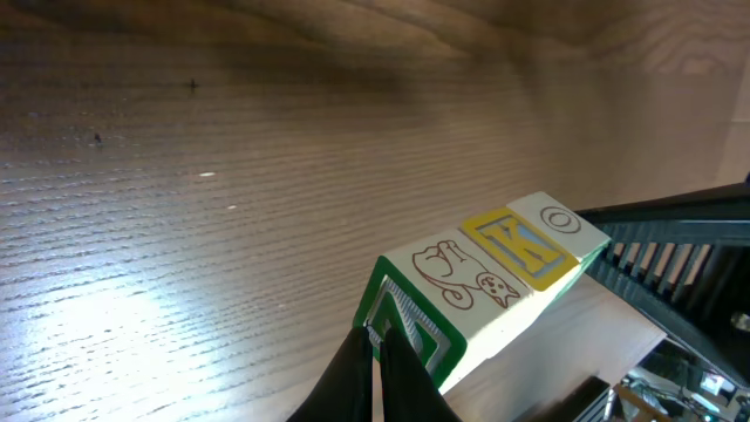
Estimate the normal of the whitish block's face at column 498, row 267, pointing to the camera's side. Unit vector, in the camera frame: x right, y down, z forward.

x=0.22, y=-0.78, z=-0.58

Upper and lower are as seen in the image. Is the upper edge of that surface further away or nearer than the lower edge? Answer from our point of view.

further away

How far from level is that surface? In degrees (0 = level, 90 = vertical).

66°

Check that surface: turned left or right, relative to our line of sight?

right

